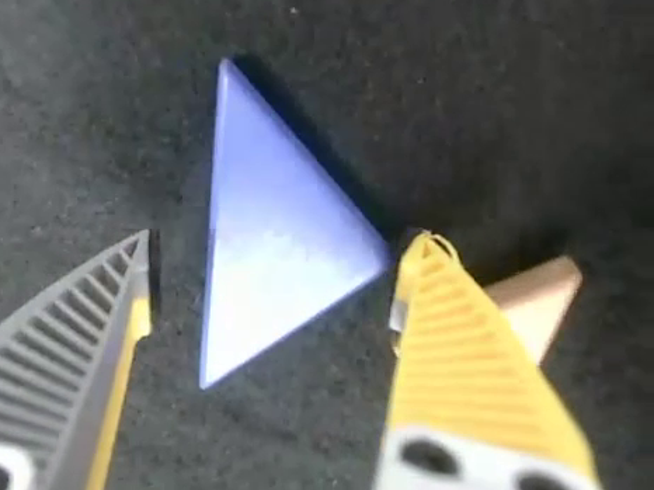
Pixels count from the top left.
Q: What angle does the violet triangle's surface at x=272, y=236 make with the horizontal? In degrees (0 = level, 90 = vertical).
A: 4°
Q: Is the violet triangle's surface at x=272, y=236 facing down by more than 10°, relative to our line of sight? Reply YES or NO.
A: YES
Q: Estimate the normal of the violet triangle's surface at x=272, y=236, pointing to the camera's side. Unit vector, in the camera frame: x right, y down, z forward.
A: x=0.08, y=0.42, z=-0.90
